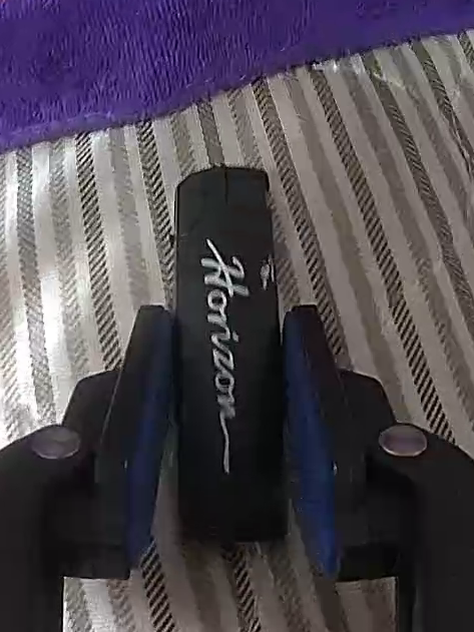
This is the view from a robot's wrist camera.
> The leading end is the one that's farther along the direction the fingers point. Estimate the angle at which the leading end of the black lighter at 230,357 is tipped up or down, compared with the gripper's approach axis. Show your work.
Ends: upper 221,166; lower 240,545
Axis, lower to upper (right, down, forward): x=-0.05, y=-0.97, z=0.24
Fingers: x=-0.03, y=-0.49, z=0.87
Result: Up by 47 deg.
